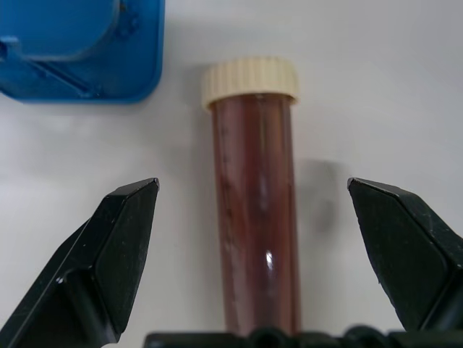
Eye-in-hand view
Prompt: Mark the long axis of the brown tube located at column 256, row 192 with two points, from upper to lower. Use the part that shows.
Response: column 249, row 57 and column 263, row 335

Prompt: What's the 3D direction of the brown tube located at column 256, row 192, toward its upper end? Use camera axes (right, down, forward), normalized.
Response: [-0.05, -1.00, 0.01]

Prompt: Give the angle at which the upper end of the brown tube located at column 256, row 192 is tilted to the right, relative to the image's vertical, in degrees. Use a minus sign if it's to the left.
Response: -3

